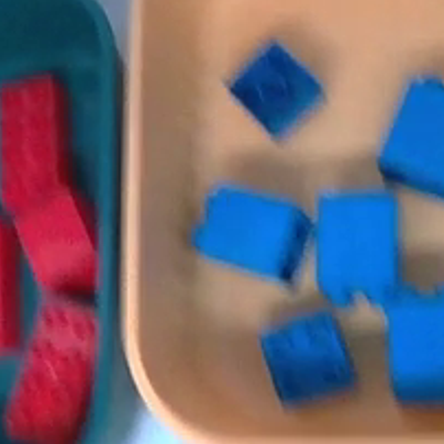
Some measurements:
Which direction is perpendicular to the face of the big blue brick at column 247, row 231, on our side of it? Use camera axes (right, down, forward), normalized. (-0.31, -0.25, -0.92)
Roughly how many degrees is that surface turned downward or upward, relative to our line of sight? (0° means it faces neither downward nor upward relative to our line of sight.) up by 14 degrees
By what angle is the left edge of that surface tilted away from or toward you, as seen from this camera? away by 17 degrees
